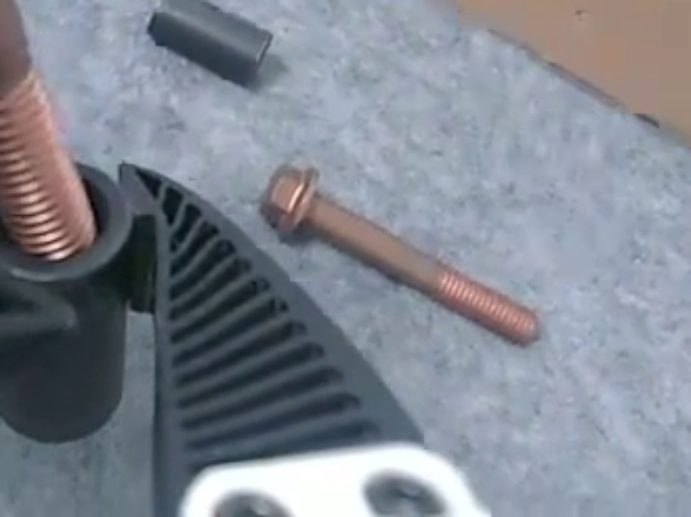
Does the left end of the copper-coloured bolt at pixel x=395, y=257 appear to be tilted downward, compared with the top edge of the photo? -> No
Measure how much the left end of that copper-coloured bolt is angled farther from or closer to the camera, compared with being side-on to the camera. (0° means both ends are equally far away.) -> Closer by 17 degrees
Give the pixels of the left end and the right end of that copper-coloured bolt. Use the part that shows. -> x=266, y=187 and x=538, y=335
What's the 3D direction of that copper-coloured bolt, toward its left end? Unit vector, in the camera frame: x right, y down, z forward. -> [-0.86, -0.45, -0.24]
